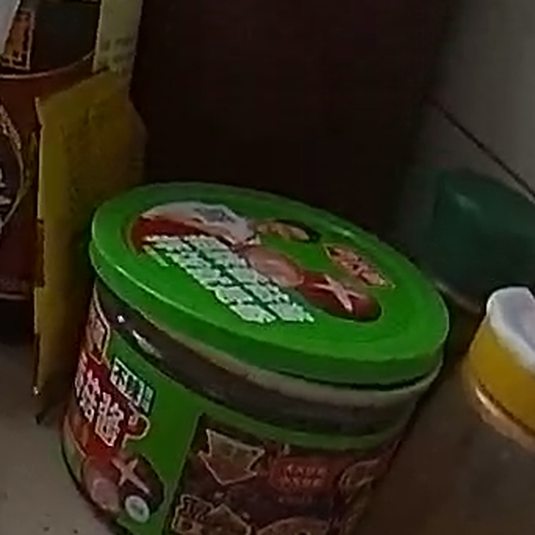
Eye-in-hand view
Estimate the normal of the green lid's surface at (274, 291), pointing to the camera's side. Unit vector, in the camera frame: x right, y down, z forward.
x=0.22, y=-0.88, z=-0.41
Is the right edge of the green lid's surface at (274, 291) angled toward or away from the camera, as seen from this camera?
away
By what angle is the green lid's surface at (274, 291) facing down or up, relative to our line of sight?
64° up
